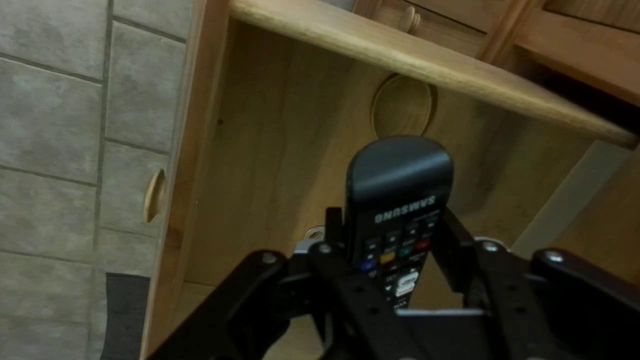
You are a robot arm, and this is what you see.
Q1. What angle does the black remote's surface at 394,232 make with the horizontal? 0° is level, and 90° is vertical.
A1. 14 degrees

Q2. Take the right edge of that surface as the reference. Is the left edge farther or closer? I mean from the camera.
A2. closer

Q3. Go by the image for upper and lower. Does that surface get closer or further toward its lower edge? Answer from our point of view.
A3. further

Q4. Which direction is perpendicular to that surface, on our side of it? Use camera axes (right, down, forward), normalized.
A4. (0.30, 0.64, -0.71)

